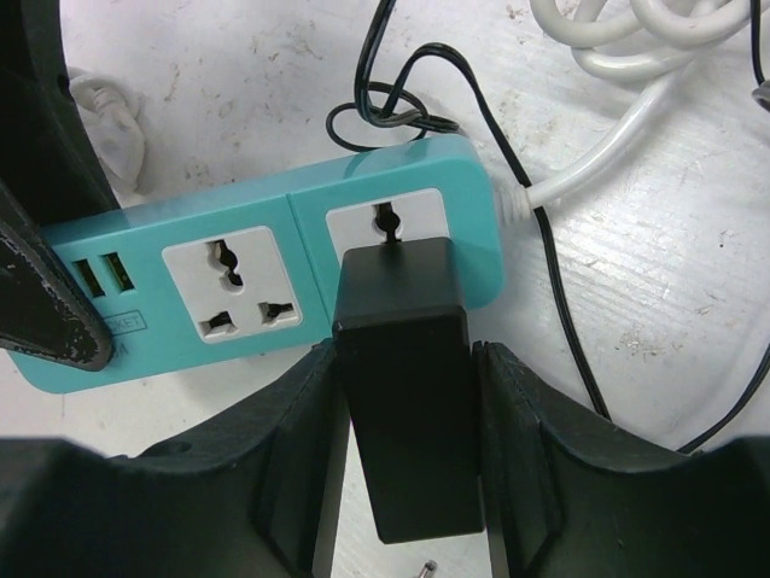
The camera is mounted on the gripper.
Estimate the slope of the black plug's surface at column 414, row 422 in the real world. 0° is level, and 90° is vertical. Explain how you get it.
Normal (right, down, forward): (-0.04, 0.39, -0.92)
Up: (-0.44, -0.10, -0.89)
Result: 36 deg
